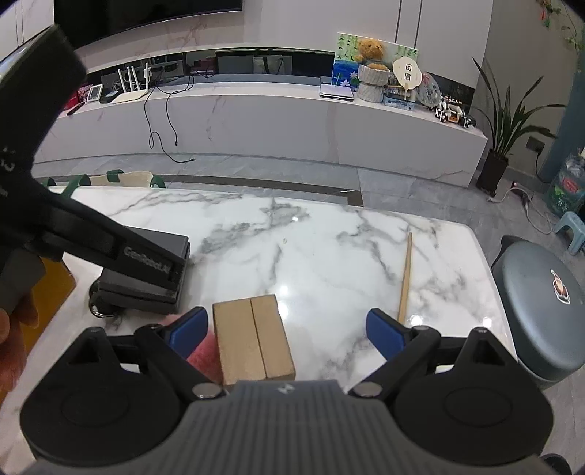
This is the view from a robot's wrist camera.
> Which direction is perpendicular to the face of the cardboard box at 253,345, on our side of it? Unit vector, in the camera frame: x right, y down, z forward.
(0.06, -0.71, -0.70)
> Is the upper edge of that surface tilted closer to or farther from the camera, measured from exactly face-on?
Farther.
